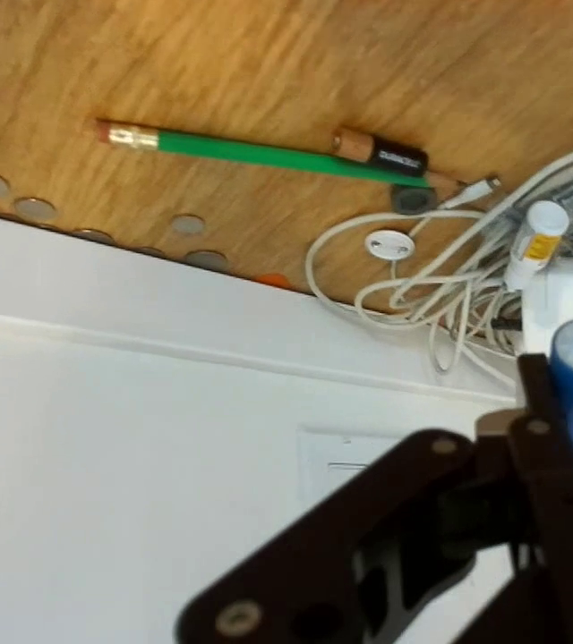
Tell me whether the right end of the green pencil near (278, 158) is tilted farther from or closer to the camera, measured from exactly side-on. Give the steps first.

Ends: right (435, 183); left (96, 129)
Axis, left to right (right, down, forward): x=0.98, y=0.06, z=0.17
Result: Farther from the camera

